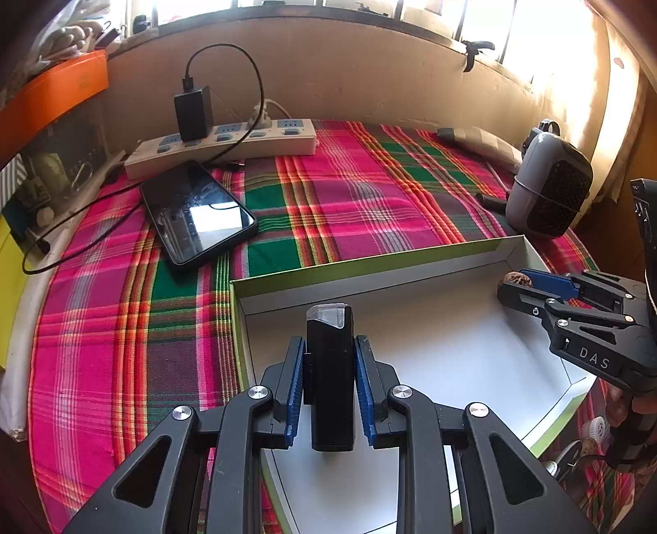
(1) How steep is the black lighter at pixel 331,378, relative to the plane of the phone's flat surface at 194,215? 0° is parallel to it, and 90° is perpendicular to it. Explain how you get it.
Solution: Ends: lower 333,451; upper 328,303
Axis, upper to lower (right, down, forward): [0.03, 0.90, -0.43]
Other normal: [0.11, -0.62, -0.78]
Result: 13 deg
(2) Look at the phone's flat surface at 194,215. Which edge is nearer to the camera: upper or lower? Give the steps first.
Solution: Normal (right, down, forward): [0.11, -0.62, -0.78]
Result: The lower edge
